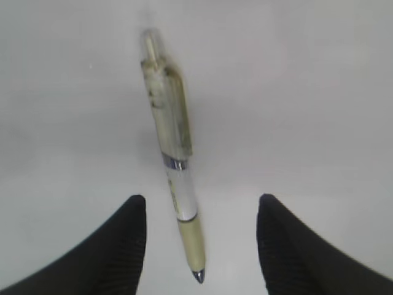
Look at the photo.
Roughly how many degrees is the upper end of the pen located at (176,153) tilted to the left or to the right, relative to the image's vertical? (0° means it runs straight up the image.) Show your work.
Ends: upper (154,28); lower (199,283)
Result: Left by 10°.
